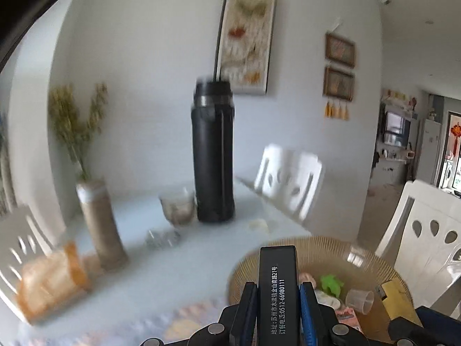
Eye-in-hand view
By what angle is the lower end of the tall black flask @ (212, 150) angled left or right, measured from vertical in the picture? right by 2°
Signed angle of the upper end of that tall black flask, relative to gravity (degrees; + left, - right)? 1
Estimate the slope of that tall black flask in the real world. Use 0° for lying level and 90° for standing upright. 88°
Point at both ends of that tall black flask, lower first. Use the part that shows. (216, 224) and (212, 78)
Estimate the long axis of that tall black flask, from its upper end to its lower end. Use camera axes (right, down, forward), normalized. (0.04, 0.98, 0.21)
